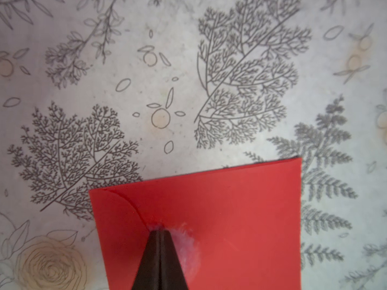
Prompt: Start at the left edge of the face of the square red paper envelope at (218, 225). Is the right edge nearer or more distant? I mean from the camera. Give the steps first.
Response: Normal (right, down, forward): x=0.20, y=0.26, z=-0.95
Result: more distant

